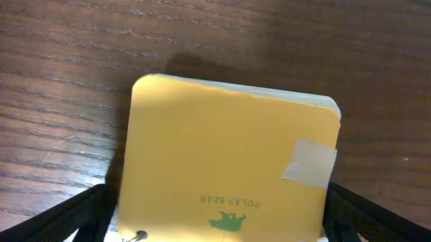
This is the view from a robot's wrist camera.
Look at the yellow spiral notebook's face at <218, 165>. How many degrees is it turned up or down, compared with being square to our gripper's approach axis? 21° up
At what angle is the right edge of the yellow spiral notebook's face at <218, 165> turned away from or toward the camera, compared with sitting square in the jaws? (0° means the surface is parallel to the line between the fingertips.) 3° away
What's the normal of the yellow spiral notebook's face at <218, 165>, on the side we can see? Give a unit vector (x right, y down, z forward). (0.06, 0.07, -1.00)
